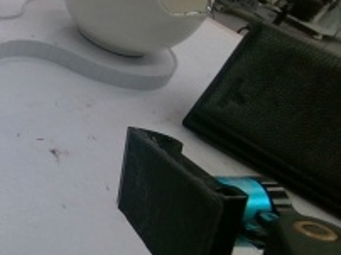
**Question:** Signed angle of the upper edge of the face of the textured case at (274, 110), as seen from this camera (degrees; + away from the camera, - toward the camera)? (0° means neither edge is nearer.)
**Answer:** -4

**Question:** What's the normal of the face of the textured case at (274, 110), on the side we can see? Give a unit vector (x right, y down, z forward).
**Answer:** x=-0.09, y=0.10, z=-0.99

